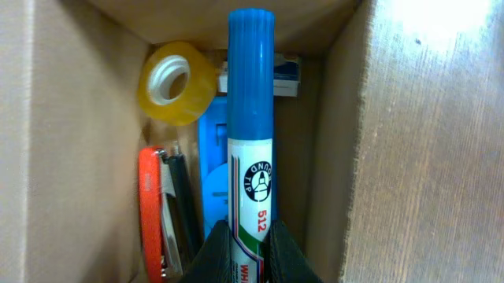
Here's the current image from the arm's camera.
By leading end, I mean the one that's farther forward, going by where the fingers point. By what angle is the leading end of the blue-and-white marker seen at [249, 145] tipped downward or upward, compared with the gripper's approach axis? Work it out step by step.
Ends: upper [248, 8]; lower [249, 282]
Axis, lower to upper (right, down, forward): (0.00, -1.00, -0.07)
Fingers: (0.00, -0.44, 0.90)
Result: 68° up
